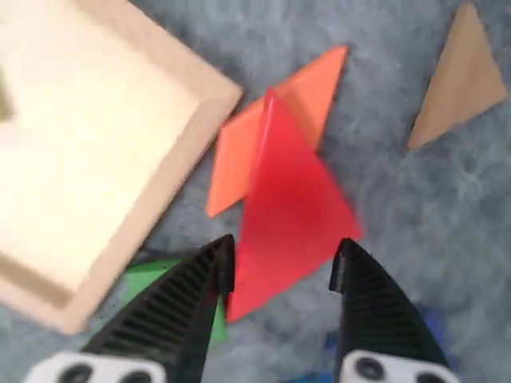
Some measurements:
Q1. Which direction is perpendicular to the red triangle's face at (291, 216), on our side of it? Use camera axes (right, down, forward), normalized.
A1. [0.22, 0.40, -0.89]

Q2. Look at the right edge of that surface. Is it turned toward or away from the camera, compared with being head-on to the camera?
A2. Away

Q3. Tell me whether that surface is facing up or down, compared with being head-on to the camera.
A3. Down

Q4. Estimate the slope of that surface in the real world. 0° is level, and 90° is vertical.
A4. 12 degrees

